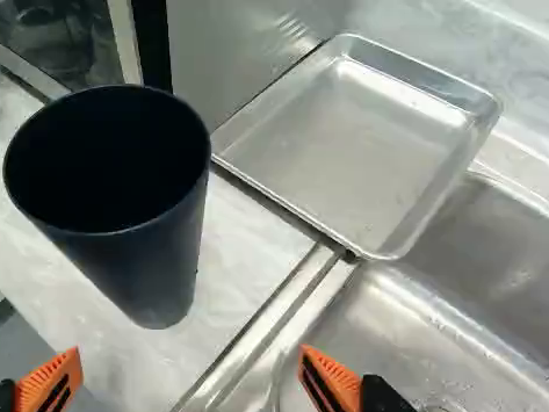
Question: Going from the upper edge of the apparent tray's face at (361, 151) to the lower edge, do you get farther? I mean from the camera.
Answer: no

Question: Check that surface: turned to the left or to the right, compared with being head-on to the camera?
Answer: to the right

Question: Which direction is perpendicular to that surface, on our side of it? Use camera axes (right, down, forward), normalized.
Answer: [0.19, -0.63, -0.75]

